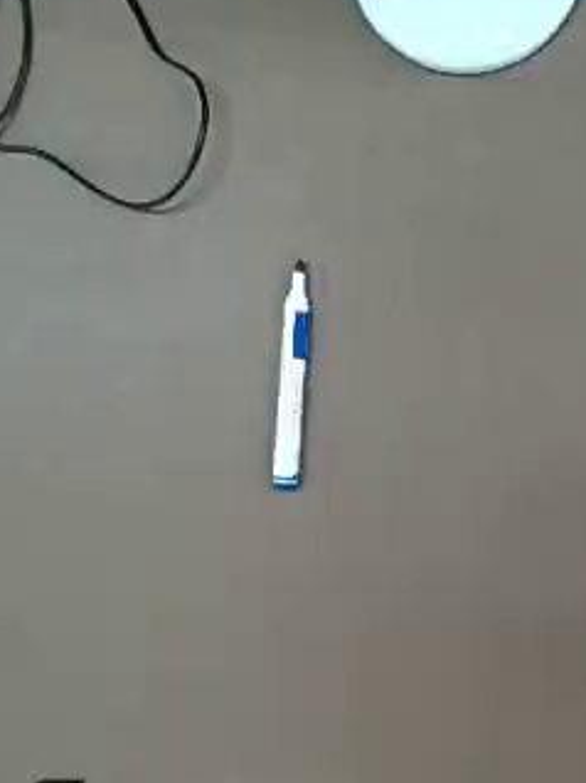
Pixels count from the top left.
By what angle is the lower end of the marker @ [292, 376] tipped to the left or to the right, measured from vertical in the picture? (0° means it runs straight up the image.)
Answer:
Left by 4°
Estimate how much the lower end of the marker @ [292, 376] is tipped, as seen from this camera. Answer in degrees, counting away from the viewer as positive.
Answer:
0
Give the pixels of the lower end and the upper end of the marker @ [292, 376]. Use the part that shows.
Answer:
[285, 489] and [300, 261]
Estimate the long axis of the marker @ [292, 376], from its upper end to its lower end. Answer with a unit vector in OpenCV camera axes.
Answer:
[-0.07, 1.00, 0.01]
